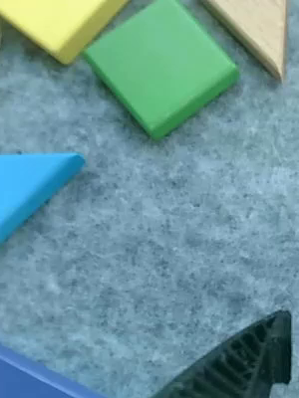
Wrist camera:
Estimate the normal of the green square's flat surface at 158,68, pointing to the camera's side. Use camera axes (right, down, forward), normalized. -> x=-0.30, y=-0.22, z=-0.93
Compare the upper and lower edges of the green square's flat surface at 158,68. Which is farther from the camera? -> upper
